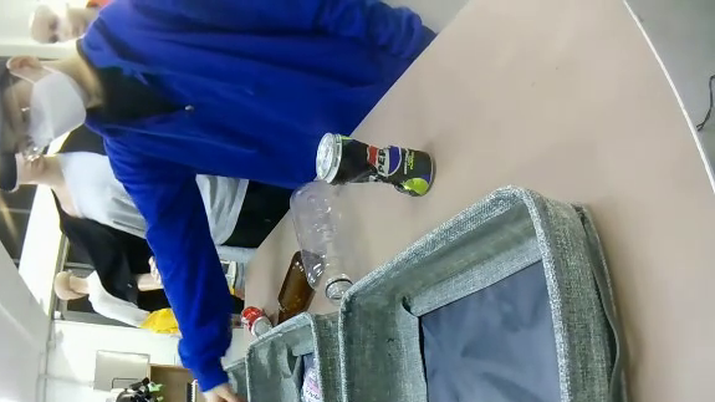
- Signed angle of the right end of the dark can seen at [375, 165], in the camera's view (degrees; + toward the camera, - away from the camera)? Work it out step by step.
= Ends: right [433, 176]; left [316, 156]
Axis, left to right (right, down, forward): (0.91, 0.11, 0.39)
Result: -25
